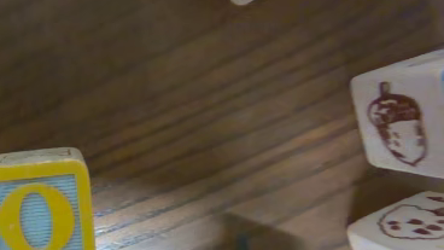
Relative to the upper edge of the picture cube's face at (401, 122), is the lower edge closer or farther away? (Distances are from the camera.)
farther away
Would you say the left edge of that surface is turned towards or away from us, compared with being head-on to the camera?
away
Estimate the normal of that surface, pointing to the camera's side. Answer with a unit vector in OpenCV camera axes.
[-0.89, 0.30, -0.34]
